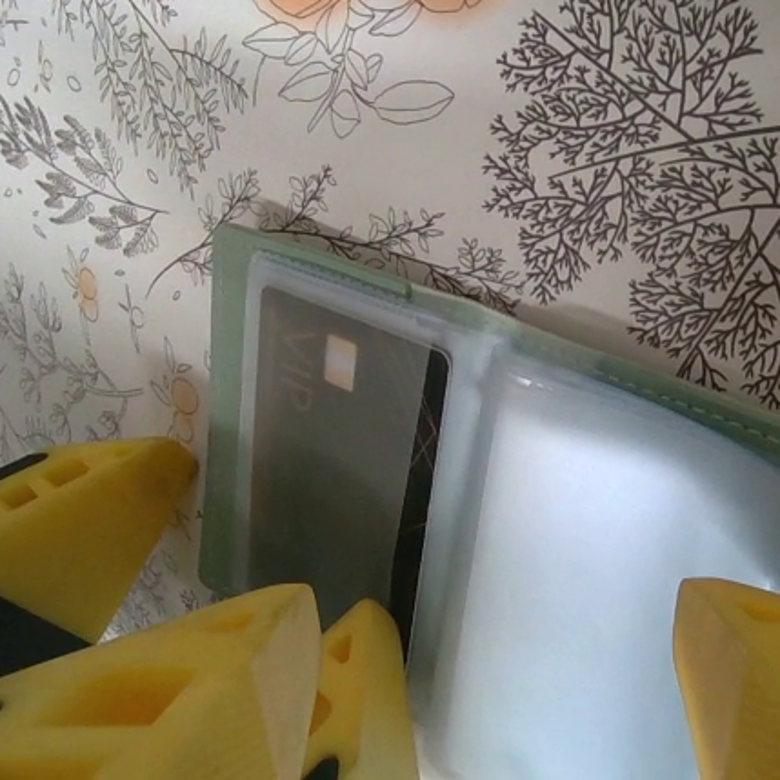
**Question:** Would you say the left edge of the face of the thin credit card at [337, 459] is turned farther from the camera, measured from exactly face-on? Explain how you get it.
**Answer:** Normal (right, down, forward): x=-0.66, y=0.22, z=-0.72
Result: yes

